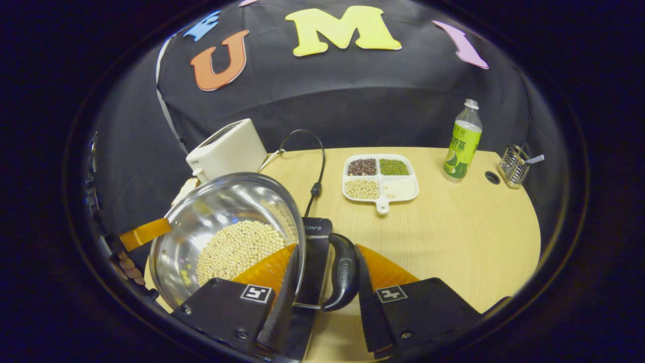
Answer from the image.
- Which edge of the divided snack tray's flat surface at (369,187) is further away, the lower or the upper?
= the upper edge
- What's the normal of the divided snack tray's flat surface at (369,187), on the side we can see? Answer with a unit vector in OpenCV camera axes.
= (-0.19, -0.71, -0.68)
